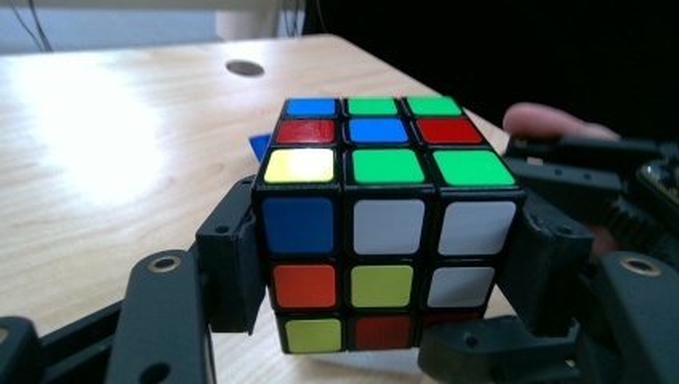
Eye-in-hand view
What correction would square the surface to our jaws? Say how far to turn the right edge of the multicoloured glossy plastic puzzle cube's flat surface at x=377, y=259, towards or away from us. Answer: 0 degrees
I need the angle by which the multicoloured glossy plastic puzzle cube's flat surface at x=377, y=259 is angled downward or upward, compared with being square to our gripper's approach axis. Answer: 11 degrees down
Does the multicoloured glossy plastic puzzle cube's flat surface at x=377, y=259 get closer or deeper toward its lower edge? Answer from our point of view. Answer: Deeper
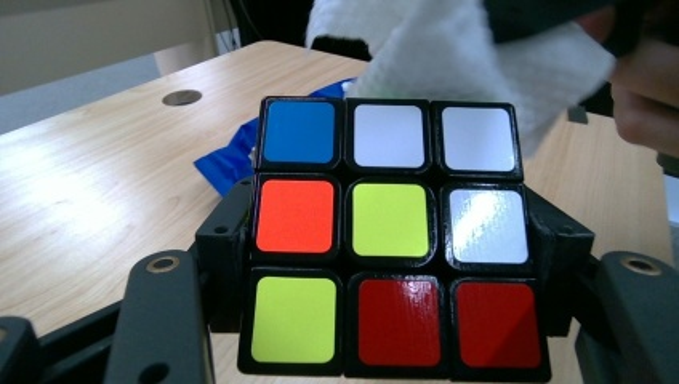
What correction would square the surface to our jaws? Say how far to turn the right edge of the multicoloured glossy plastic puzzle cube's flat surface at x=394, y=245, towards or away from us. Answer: Turn it 2 degrees away from us
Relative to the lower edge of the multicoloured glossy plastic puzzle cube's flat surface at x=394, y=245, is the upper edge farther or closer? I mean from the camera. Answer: Farther
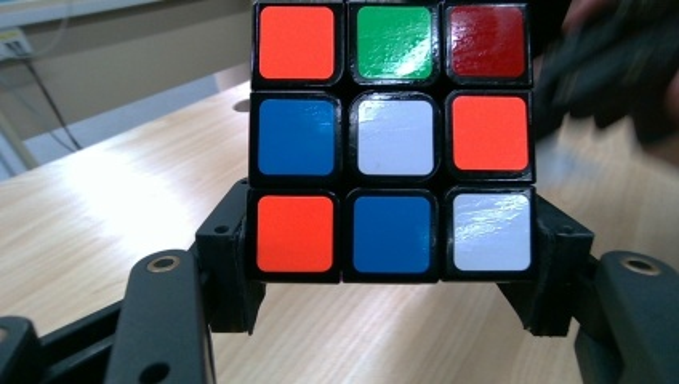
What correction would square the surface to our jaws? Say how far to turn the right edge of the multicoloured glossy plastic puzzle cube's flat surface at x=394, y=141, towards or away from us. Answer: Turn it 1 degree away from us
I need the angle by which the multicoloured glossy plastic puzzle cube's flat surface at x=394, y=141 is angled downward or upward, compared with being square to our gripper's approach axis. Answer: 19 degrees up
